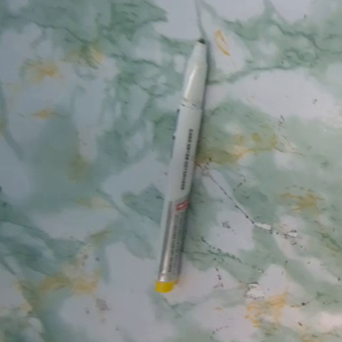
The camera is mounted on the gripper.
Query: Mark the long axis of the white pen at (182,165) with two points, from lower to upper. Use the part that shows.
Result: (164,292) and (199,38)
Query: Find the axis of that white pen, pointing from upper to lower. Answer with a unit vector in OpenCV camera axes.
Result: [-0.13, 0.95, 0.28]
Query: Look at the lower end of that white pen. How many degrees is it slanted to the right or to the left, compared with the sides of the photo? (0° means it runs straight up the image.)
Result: 8° left
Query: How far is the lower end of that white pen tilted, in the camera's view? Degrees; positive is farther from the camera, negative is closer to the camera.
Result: 17
